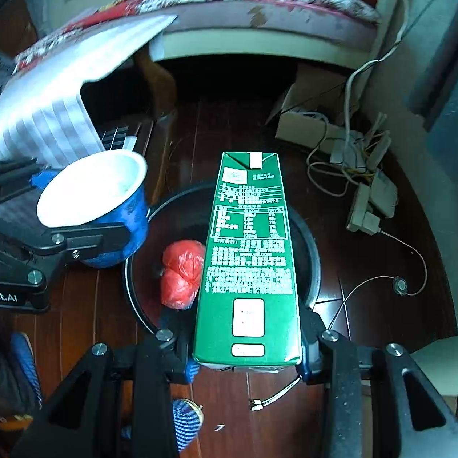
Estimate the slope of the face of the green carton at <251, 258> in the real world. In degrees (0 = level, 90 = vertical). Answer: 13°
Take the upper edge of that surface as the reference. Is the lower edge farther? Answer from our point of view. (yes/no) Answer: No
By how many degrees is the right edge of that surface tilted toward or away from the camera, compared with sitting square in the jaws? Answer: 0°
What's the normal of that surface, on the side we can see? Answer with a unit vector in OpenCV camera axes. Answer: [-0.06, -0.66, -0.75]
